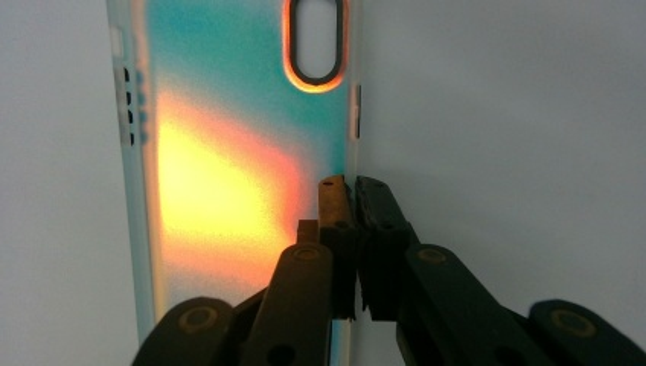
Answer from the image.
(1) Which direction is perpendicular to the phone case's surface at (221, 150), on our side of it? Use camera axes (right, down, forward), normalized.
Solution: [-0.06, 0.19, -0.98]
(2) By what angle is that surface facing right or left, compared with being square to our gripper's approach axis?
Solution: 4° left
